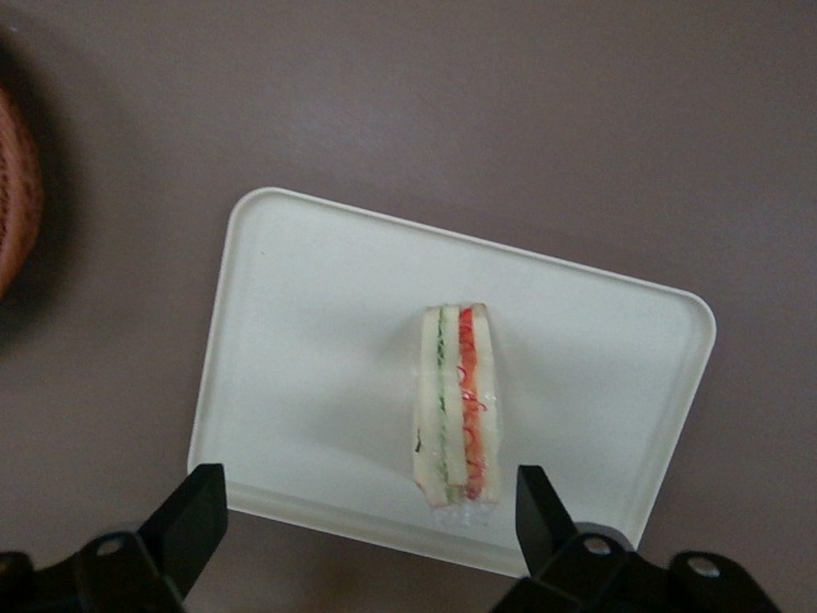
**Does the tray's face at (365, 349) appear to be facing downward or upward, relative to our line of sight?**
downward

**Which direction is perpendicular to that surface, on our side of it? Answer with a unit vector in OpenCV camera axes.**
[-0.04, 0.16, -0.99]

